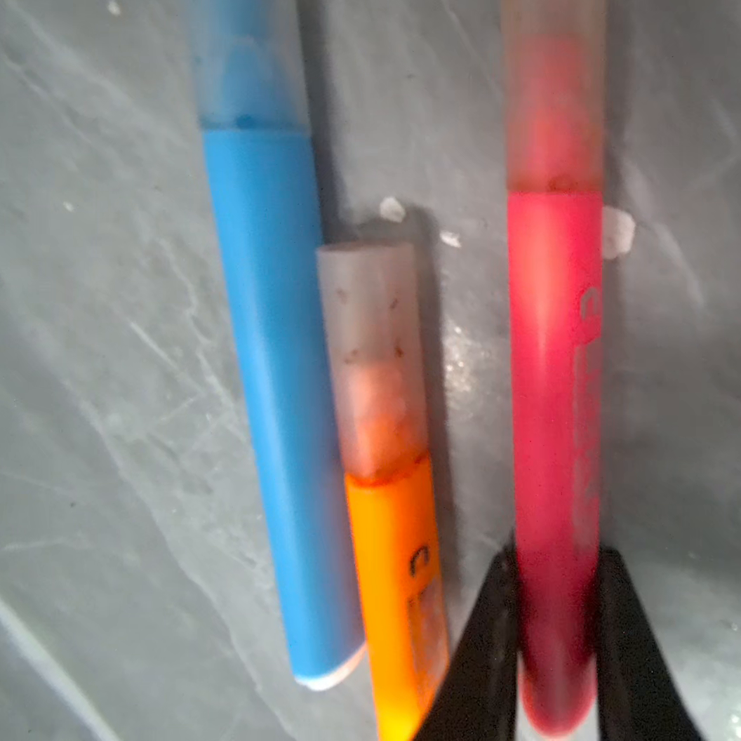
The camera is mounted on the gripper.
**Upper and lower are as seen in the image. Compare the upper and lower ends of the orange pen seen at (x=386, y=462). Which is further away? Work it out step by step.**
Ends: lower (x=418, y=736); upper (x=362, y=242)
Axis, upper to lower (right, down, forward): (0.13, 0.94, 0.32)
Result: The lower end.

